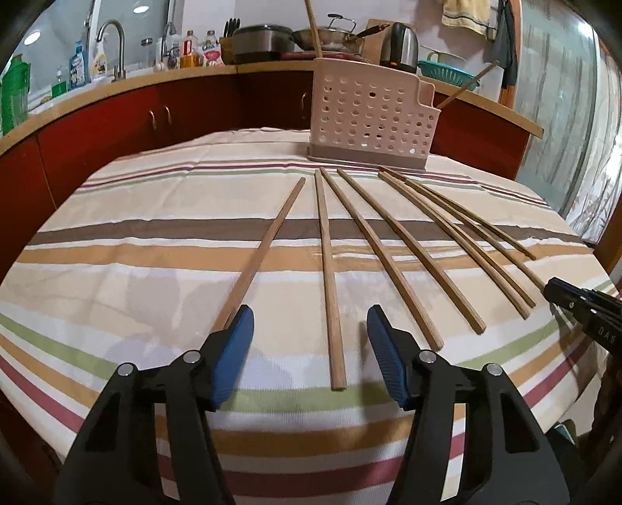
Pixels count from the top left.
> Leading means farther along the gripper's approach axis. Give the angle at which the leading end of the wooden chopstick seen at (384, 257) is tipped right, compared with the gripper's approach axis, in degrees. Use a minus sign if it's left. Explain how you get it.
Ends: upper (320, 168); lower (440, 349)
Axis, lower to upper (right, down, forward): (-0.26, -0.66, 0.70)
Fingers: (-0.01, -0.27, 0.96)
Result: -16
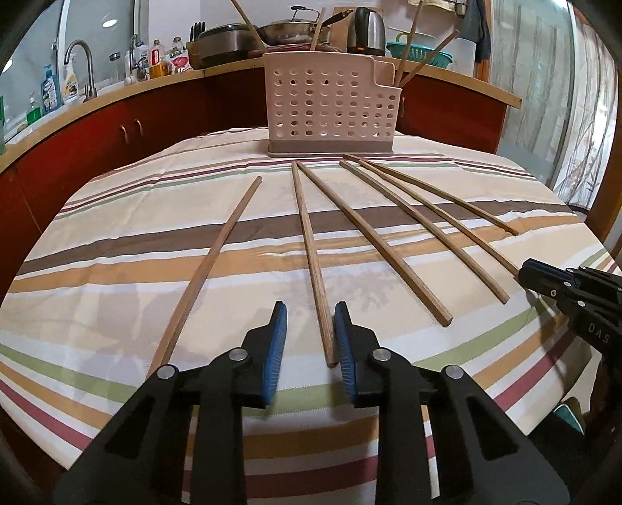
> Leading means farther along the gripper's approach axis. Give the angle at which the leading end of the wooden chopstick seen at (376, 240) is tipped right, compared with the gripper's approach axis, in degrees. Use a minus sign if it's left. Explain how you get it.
Ends: upper (296, 162); lower (449, 323)
Axis, lower to upper (right, down, forward): (-0.41, -0.63, 0.66)
Fingers: (-0.01, -0.27, 0.96)
Result: -26
